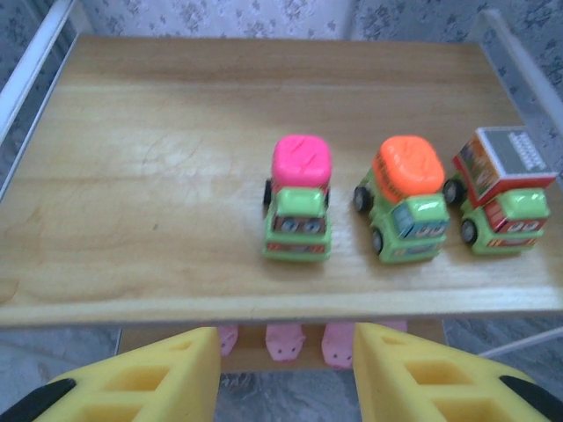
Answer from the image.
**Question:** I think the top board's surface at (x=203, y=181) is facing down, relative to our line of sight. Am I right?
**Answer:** No

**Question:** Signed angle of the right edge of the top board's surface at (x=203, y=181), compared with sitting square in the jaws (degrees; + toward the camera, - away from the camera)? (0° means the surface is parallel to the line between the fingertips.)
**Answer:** -3

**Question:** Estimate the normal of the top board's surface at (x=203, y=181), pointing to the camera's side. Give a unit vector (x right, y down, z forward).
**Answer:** (0.04, -0.52, -0.85)

